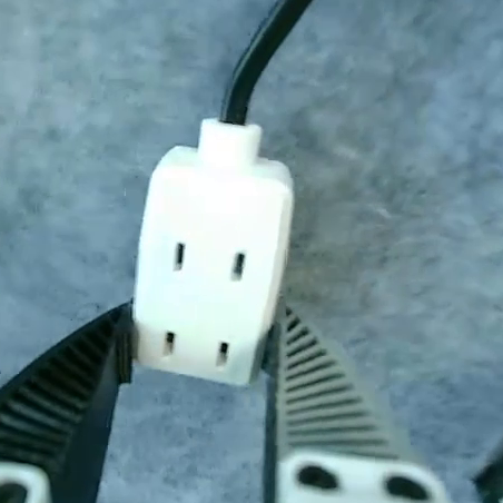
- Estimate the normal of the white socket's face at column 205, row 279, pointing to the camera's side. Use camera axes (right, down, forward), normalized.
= [-0.08, 0.32, -0.94]
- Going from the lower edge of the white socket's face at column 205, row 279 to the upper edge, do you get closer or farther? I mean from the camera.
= closer
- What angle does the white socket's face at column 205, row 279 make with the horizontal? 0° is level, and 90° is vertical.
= 5°
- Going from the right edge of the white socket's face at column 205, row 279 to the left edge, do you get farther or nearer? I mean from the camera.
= farther
